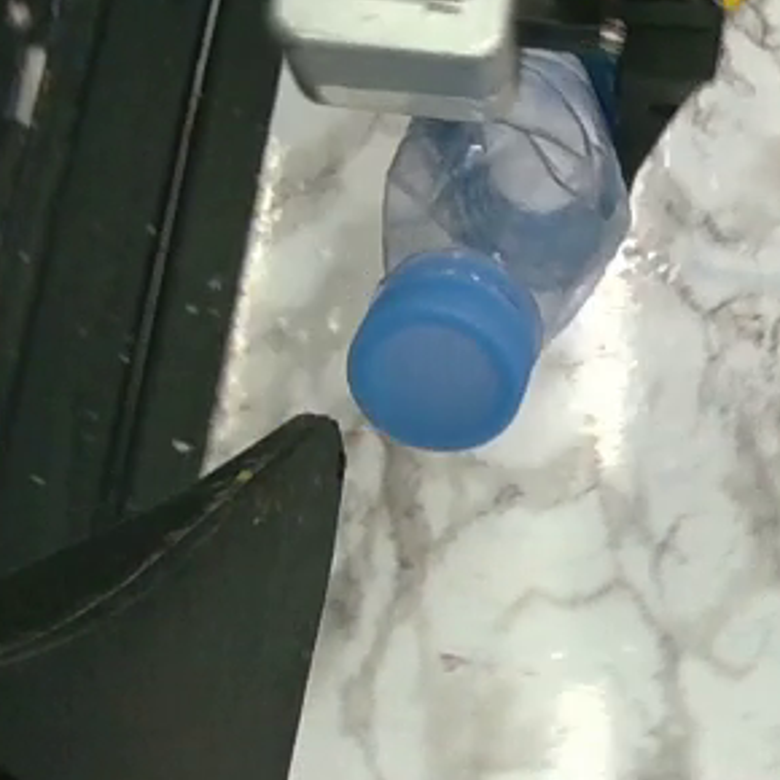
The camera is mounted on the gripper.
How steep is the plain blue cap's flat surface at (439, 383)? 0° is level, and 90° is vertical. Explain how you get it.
Normal (right, down, forward): x=-0.16, y=0.53, z=-0.83
Up: x=-0.05, y=-0.17, z=-0.98
Result: 42 degrees
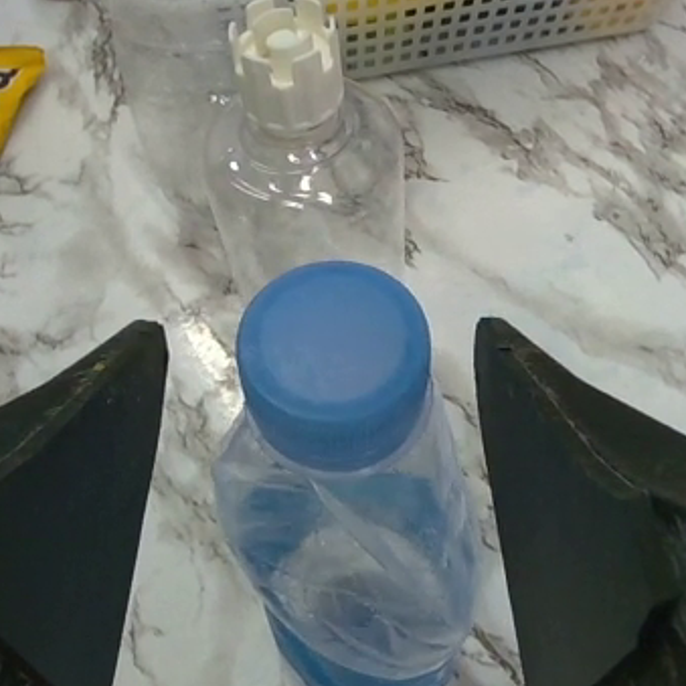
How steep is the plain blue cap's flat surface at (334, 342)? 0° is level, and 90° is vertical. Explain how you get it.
Normal (right, down, forward): x=0.02, y=-0.53, z=-0.85
Up: x=-0.06, y=-0.47, z=-0.88
Result: 6 degrees
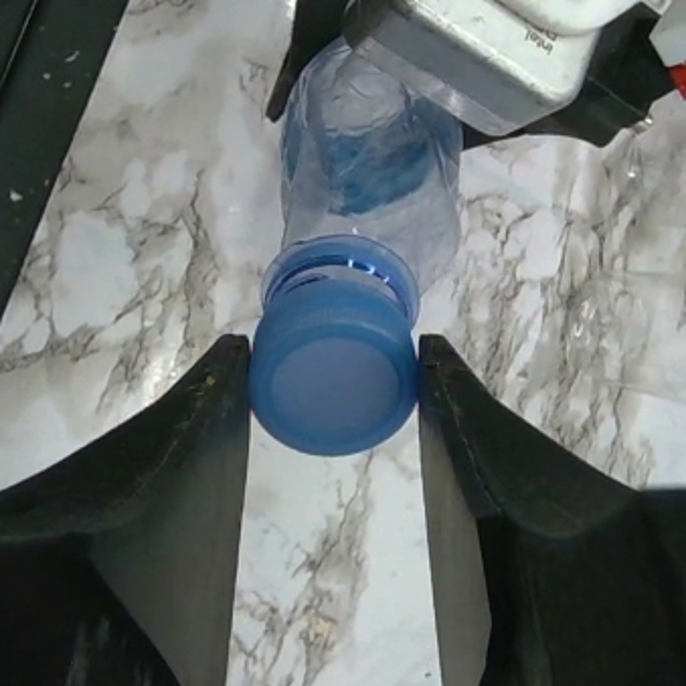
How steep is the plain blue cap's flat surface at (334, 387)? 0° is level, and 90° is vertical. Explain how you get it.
Normal (right, down, forward): x=0.05, y=0.46, z=-0.89
Up: x=0.33, y=0.14, z=-0.93
Result: 25 degrees
